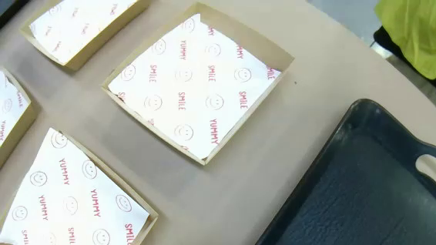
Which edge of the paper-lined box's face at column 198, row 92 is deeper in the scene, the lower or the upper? the upper edge
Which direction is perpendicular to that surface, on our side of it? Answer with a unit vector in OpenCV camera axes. [0.04, -0.38, -0.92]
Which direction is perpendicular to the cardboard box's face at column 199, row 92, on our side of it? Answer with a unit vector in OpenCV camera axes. [0.04, -0.38, -0.92]
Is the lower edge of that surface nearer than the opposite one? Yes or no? yes
